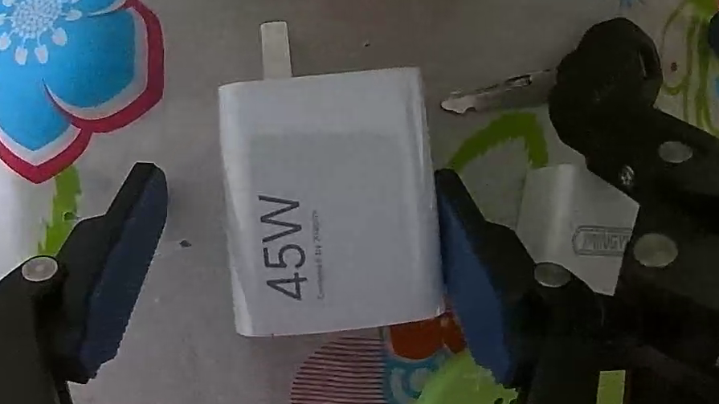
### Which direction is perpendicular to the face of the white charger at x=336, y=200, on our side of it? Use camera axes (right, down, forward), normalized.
x=0.12, y=0.04, z=-0.99

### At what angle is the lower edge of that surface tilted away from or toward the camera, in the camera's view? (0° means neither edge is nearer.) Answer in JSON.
{"direction": "away", "degrees": 2}

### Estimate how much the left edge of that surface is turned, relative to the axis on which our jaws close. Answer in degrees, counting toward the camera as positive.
-2

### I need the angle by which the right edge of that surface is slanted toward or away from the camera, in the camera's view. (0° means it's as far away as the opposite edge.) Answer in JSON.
{"direction": "away", "degrees": 4}

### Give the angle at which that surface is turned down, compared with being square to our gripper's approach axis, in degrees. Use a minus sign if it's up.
-31

